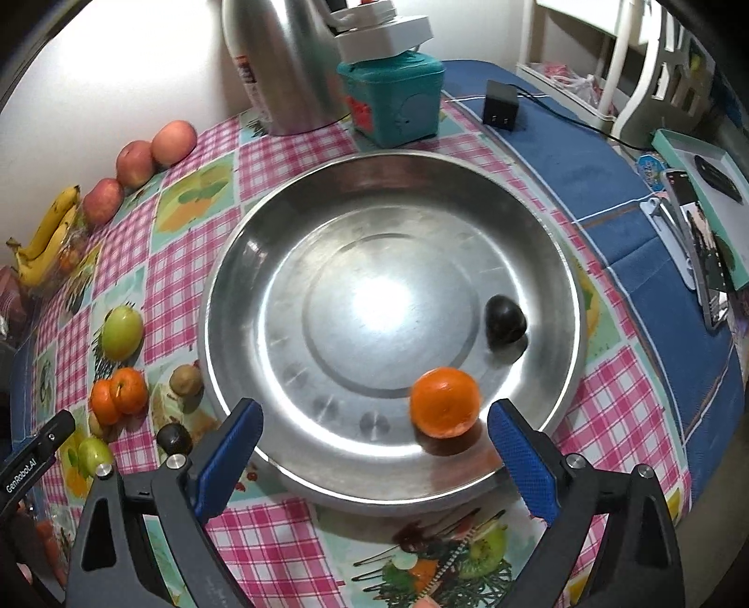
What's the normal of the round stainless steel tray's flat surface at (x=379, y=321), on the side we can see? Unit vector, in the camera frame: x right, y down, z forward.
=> (-0.12, -0.41, -0.90)
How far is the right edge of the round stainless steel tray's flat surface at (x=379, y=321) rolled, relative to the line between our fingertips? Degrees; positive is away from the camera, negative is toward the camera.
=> -7
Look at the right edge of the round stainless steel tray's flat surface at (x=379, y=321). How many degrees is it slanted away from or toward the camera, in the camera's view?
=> toward by 6°
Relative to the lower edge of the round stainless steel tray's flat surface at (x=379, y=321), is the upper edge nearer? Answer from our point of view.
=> nope
